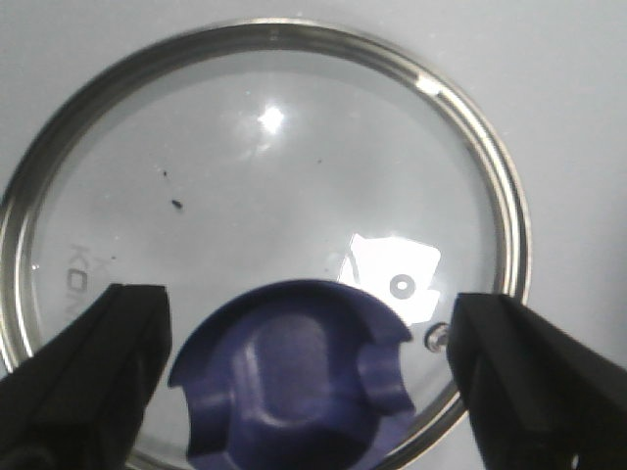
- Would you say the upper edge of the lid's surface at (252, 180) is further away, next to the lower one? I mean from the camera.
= no
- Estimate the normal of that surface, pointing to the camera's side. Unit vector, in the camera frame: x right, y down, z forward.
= x=0.15, y=0.35, z=-0.93
